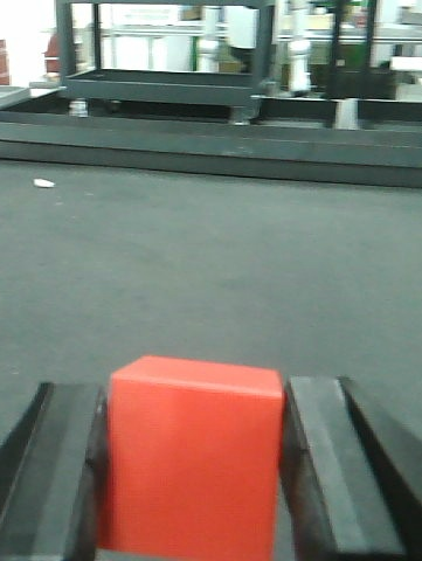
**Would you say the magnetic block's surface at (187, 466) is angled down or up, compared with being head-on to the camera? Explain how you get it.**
Normal (right, down, forward): x=0.02, y=0.17, z=-0.98
Result: down

